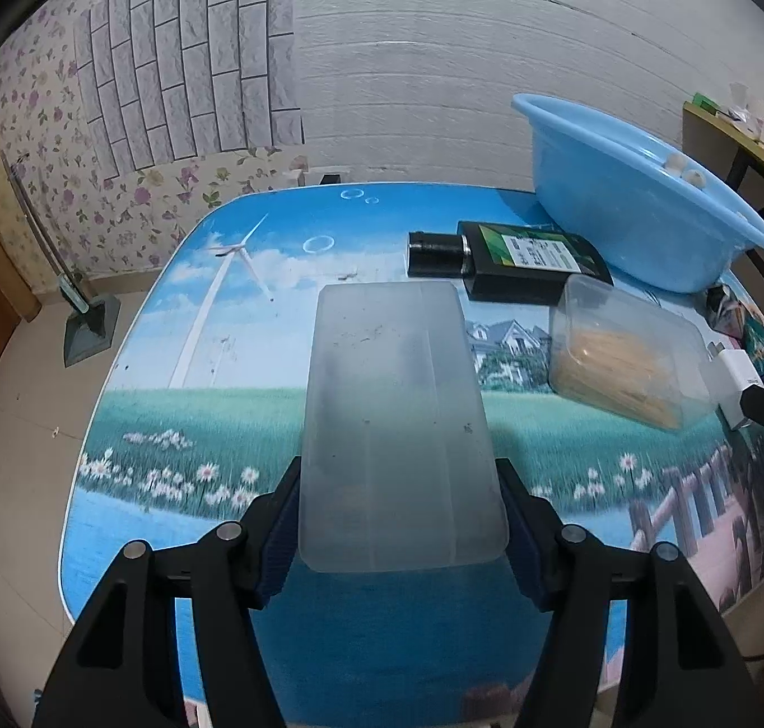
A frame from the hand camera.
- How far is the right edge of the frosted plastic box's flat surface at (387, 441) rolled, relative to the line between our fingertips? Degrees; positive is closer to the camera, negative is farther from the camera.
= 1
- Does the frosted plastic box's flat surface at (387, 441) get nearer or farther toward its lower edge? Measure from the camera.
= nearer
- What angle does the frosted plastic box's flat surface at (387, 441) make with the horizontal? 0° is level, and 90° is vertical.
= 2 deg
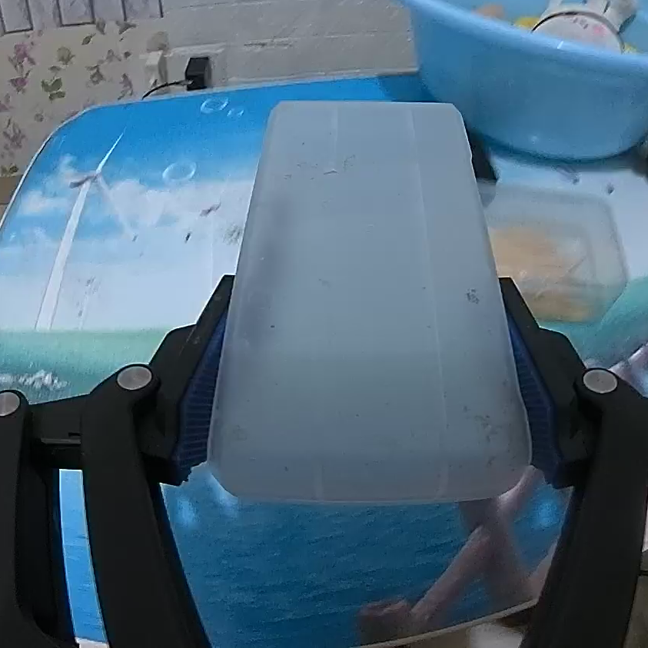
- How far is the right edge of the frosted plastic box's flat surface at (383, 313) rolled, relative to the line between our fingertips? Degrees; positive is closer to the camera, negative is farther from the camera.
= -2
